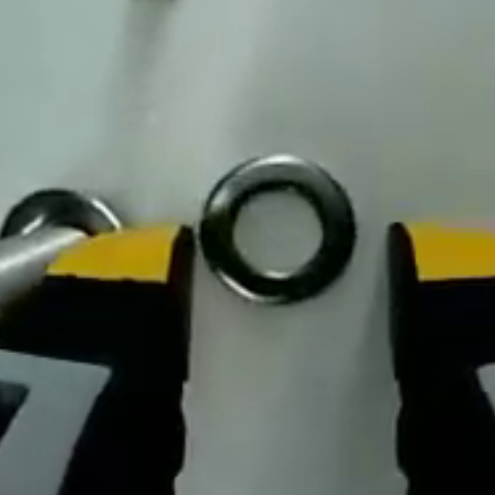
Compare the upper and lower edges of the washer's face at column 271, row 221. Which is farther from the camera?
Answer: the lower edge
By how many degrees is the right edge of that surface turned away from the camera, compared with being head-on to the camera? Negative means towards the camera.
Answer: -2
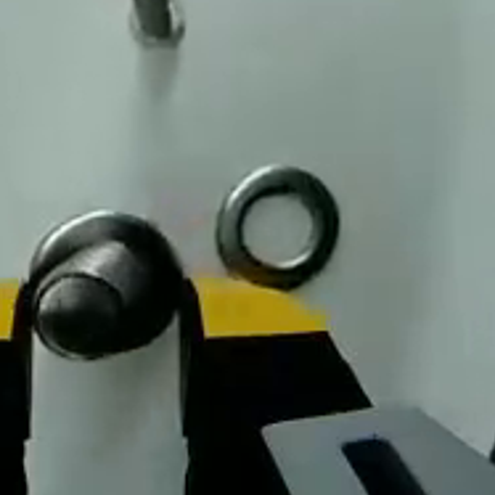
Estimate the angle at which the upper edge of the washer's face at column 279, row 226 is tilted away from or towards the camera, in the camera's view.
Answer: 2° towards the camera
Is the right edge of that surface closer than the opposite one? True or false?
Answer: false
